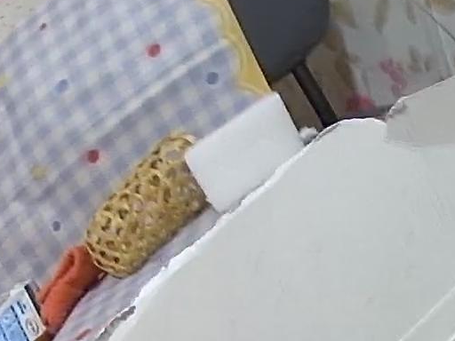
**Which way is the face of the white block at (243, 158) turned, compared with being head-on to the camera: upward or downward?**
Down

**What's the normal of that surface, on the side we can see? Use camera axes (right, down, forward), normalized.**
[-0.03, 0.17, -0.99]

